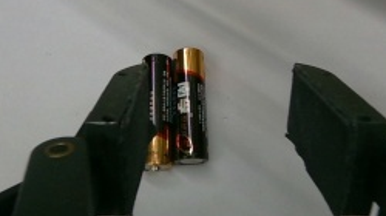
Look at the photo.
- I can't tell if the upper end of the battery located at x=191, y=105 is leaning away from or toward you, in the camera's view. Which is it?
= away from me
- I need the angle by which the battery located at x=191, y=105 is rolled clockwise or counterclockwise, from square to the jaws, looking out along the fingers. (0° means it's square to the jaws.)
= counterclockwise by 1°
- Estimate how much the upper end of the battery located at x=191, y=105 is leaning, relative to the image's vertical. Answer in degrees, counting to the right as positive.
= -1
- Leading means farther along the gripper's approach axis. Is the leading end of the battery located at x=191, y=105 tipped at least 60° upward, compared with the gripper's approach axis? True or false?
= false
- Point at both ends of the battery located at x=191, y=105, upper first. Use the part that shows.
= x=190, y=48 and x=191, y=164
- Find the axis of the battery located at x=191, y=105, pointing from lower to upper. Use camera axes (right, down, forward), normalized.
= (-0.02, -0.95, 0.32)
